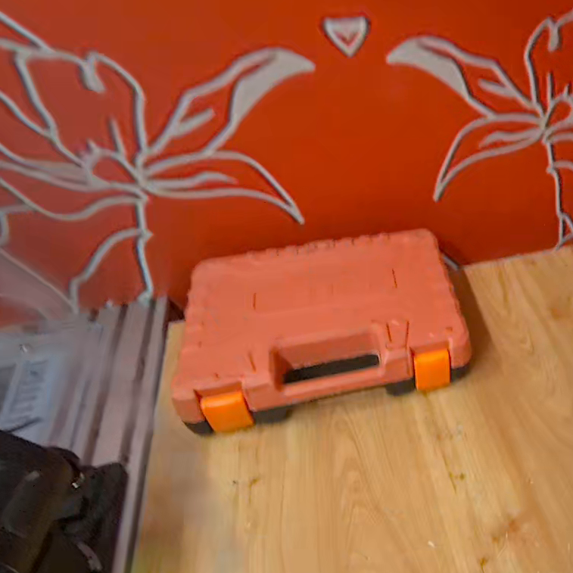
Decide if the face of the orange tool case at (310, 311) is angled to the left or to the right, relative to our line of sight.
To the left
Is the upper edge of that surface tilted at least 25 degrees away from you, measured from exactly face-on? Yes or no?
Yes
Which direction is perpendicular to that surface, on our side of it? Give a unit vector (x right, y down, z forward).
x=-0.22, y=-0.76, z=-0.61
